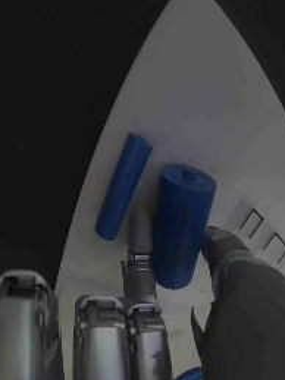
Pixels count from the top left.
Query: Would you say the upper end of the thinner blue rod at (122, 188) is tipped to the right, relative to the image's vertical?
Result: yes
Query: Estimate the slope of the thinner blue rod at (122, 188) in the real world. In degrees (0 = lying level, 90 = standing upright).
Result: 1 degree
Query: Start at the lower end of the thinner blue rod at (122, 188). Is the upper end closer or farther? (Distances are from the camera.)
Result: closer
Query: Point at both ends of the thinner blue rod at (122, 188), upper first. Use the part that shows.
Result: (144, 138) and (102, 238)
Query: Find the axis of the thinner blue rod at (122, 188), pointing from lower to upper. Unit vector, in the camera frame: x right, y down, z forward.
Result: (0.47, -0.85, -0.24)
